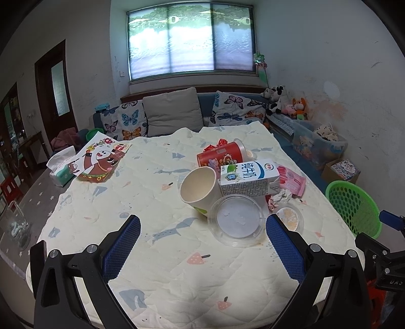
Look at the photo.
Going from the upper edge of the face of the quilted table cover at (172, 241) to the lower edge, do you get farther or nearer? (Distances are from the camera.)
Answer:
Nearer
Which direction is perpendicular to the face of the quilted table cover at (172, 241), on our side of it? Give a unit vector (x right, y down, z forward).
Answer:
[-0.05, -0.84, -0.54]
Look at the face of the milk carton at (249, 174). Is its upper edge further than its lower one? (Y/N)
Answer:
Y
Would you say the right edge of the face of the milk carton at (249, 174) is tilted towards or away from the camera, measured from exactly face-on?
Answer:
Towards
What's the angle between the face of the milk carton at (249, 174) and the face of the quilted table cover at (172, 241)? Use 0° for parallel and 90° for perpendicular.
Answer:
12 deg
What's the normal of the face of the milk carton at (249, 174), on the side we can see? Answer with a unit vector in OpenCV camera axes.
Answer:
[-0.26, -0.84, -0.48]
